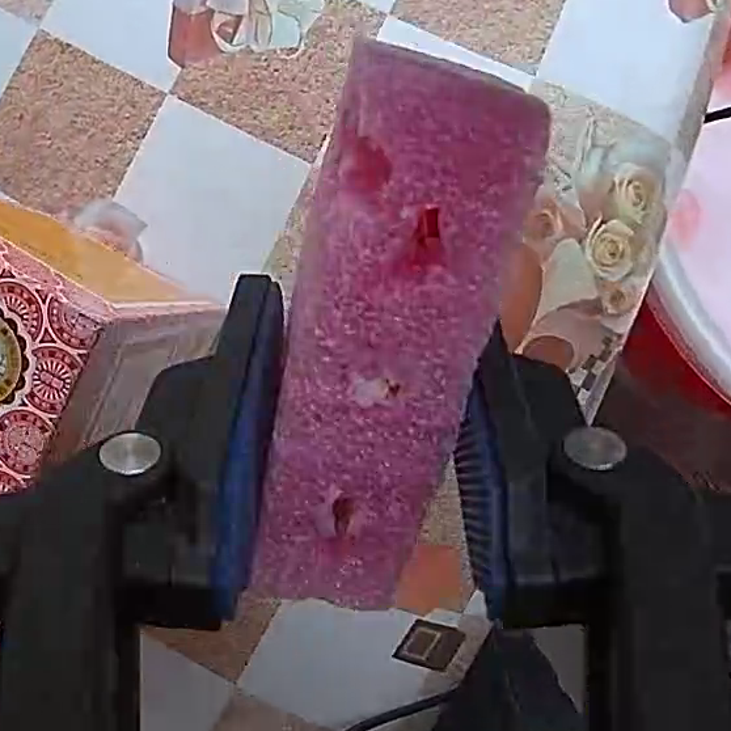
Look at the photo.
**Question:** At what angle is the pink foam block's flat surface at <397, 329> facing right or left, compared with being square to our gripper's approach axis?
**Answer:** 3° right

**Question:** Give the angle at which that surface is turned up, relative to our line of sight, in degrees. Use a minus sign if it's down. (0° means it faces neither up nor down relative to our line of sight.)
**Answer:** -21

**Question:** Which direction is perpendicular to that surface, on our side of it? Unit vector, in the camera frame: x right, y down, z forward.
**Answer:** x=0.07, y=0.40, z=-0.91

